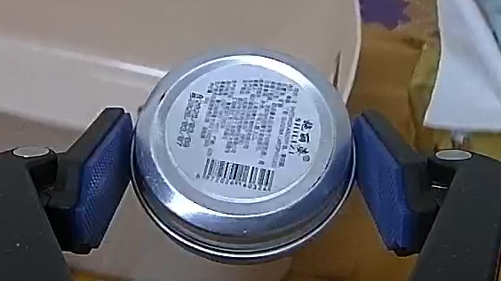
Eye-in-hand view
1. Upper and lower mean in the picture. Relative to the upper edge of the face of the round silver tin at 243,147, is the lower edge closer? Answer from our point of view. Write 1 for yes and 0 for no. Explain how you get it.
Normal (right, down, forward): [0.01, -0.44, -0.90]
Result: 1
